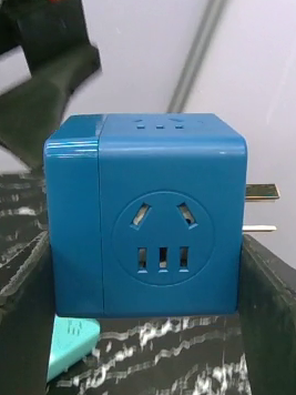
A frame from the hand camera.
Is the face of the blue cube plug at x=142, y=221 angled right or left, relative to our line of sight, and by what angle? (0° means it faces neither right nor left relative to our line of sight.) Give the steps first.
Normal (right, down, forward): x=0.02, y=0.28, z=-0.96
Result: Right by 1 deg.
